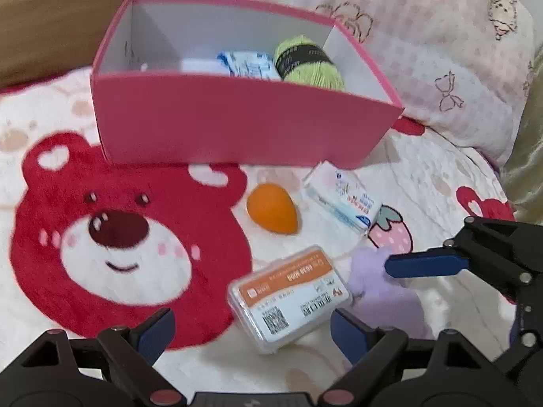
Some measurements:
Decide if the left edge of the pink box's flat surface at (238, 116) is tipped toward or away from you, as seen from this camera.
toward
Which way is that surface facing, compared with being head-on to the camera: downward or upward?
down
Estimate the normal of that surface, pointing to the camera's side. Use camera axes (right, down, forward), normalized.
x=0.18, y=0.86, z=-0.47
